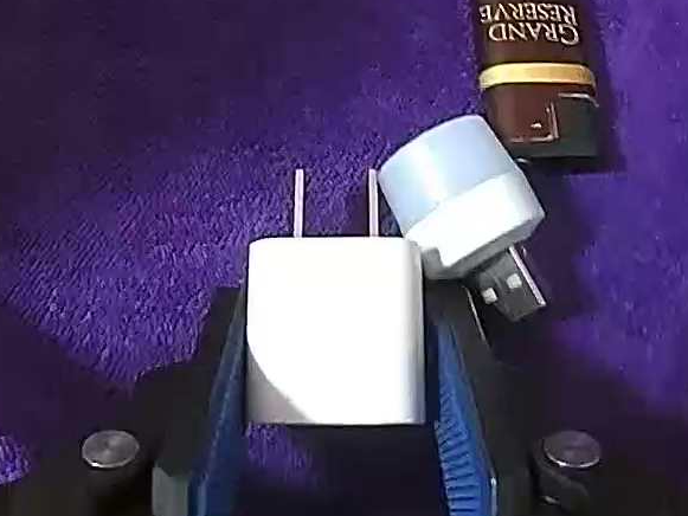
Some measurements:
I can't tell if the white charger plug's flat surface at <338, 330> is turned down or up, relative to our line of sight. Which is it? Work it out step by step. Normal (right, down, forward): [-0.04, -0.25, -0.97]
Result: up
